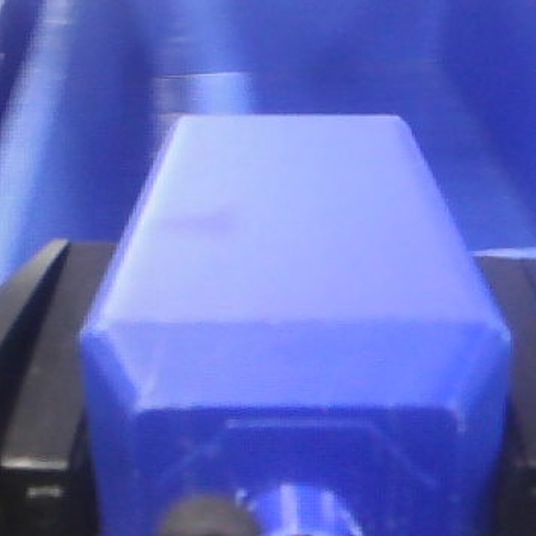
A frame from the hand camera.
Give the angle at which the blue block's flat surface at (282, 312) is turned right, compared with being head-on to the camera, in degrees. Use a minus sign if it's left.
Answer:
-2
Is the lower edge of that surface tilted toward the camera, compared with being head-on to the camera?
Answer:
yes
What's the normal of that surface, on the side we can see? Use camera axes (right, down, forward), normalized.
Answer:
[-0.03, -0.85, -0.52]
